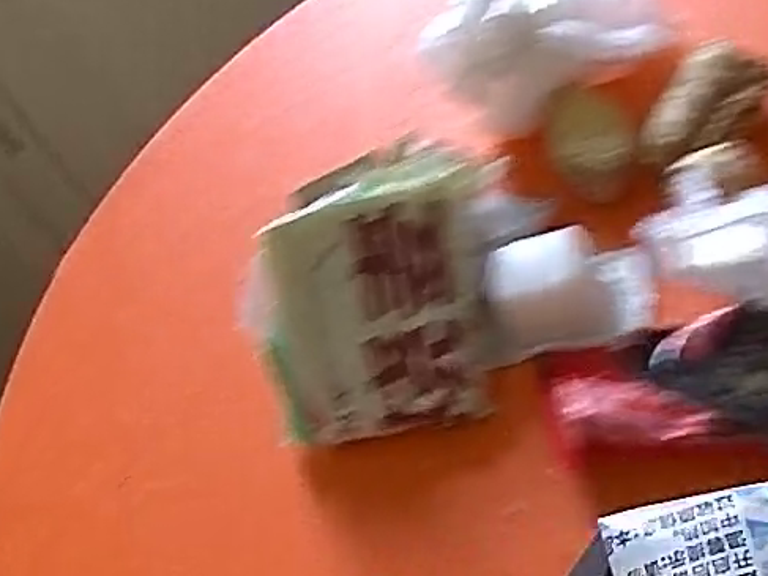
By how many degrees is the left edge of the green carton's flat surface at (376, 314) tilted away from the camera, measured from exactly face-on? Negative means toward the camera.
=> 13
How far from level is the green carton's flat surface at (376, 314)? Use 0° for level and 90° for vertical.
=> 55 degrees.
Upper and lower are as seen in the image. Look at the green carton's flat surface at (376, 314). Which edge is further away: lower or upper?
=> Lower.
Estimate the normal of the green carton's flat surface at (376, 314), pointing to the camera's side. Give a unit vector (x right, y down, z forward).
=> x=-0.21, y=0.33, z=-0.92
